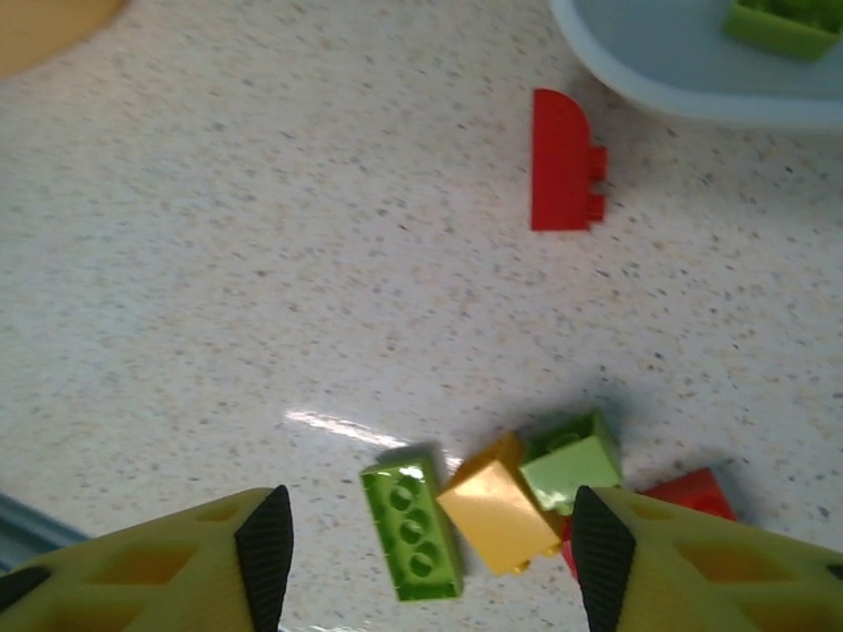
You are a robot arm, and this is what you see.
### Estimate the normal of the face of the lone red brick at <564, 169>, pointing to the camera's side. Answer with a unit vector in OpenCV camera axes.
[-0.36, 0.12, -0.93]

